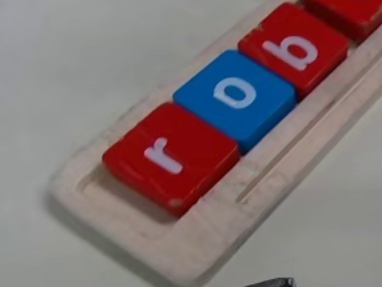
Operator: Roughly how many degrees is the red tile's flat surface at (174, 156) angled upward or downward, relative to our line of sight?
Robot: Upward by 33°.
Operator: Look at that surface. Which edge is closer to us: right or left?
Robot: The right edge.
